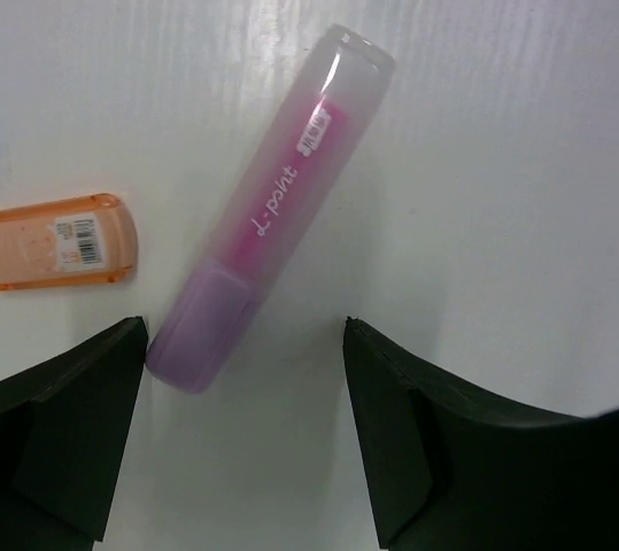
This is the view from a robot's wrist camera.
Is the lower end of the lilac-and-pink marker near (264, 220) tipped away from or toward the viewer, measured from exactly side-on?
away
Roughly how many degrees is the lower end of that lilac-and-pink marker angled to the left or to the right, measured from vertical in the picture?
left by 30°
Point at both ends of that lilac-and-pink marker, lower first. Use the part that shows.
(170, 385) and (367, 40)
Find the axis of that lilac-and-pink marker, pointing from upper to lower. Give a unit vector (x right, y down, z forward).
[-0.52, 0.84, 0.17]
